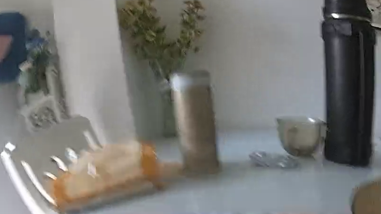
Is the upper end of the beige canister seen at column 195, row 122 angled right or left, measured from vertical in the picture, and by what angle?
7 deg left
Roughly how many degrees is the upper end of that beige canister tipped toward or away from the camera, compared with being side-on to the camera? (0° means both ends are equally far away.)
7 deg toward the camera
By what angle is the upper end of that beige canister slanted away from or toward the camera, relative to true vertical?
1 deg away from the camera
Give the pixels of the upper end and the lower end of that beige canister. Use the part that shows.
column 188, row 71 and column 202, row 174
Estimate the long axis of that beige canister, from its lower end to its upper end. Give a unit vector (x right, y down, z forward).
x=-0.14, y=-0.99, z=-0.05
